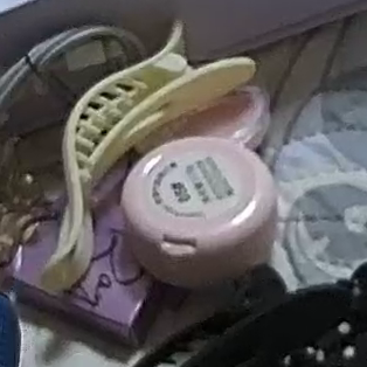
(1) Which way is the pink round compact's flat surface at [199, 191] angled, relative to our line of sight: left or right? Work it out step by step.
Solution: Normal (right, down, forward): (-0.12, -0.66, -0.74)
Result: left
